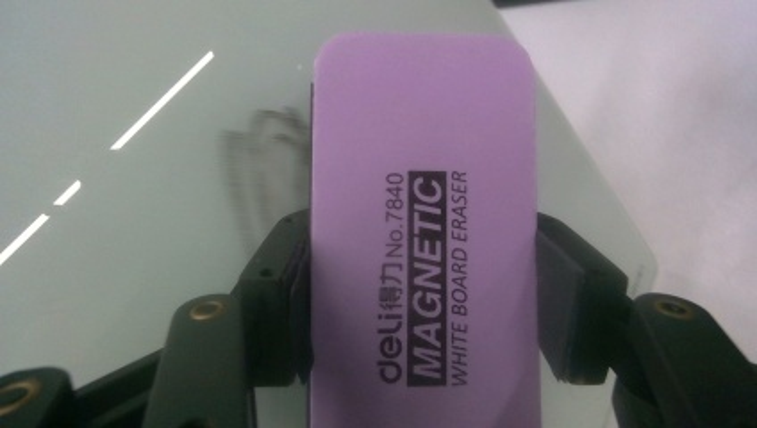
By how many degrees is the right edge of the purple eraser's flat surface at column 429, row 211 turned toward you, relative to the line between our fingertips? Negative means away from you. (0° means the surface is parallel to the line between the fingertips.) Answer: -3
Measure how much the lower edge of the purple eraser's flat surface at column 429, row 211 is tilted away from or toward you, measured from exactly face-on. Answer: 0 deg
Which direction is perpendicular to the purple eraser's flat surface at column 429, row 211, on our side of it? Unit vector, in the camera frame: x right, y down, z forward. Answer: x=0.05, y=0.01, z=-1.00
